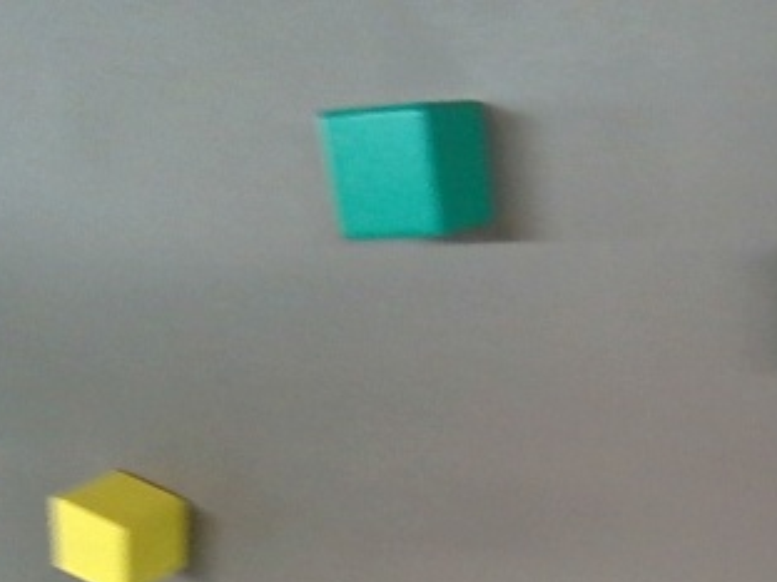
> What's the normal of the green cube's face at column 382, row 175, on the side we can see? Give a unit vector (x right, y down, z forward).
[-0.49, 0.19, -0.85]
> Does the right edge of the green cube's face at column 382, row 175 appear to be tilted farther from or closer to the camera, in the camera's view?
closer
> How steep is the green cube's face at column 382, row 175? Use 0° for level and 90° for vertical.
2 degrees
